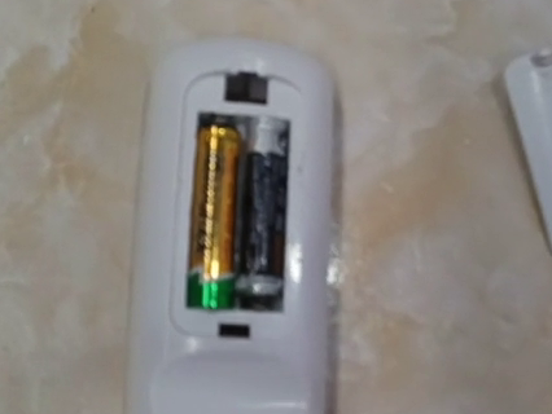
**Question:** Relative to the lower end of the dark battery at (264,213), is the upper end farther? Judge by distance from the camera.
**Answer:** yes

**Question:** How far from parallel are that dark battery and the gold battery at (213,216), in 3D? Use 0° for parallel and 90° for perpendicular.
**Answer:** 0°

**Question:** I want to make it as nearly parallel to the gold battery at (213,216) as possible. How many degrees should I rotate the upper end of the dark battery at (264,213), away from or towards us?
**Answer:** 0°

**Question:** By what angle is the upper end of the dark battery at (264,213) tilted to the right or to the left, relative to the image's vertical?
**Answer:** 2° to the right

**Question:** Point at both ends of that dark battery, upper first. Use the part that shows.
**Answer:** (267,116) and (261,309)

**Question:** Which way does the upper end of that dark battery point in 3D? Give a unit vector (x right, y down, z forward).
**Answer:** [0.03, -0.97, 0.26]

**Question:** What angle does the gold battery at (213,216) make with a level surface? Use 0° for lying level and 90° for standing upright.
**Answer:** 0°

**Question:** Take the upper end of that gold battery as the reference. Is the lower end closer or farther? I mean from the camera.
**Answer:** closer

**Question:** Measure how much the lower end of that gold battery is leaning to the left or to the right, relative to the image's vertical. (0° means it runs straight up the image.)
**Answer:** 3° to the left

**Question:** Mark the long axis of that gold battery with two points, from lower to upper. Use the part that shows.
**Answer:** (209,308) and (218,123)

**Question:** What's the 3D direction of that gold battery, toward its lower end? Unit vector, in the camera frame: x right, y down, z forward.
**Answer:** [-0.03, 0.96, -0.26]

